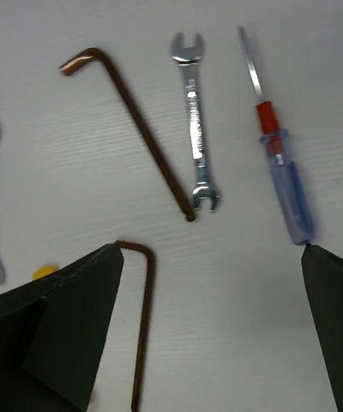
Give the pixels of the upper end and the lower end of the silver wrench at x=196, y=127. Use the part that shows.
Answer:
x=184, y=32 and x=207, y=212
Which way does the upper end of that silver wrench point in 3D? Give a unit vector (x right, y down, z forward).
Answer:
(-0.13, -0.99, -0.01)
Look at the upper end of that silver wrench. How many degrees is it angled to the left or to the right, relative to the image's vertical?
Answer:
to the left by 7°
